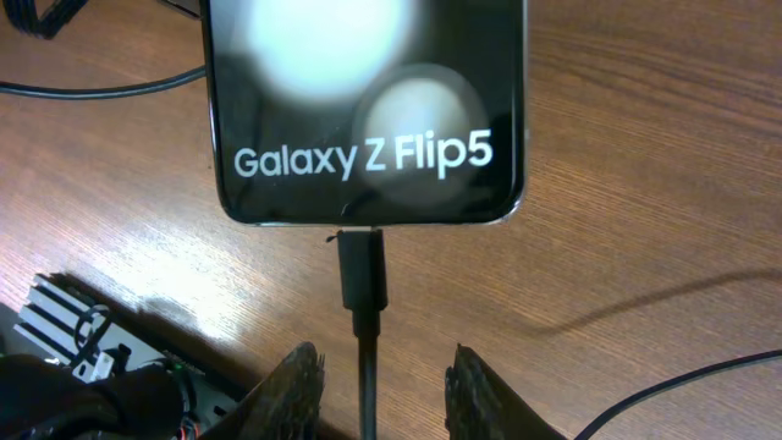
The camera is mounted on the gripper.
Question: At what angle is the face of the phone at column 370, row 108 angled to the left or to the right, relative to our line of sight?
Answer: 17 degrees left

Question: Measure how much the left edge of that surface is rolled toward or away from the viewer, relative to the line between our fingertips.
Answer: 14 degrees away

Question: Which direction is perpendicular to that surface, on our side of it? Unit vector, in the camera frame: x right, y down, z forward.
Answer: (-0.24, 0.16, -0.96)

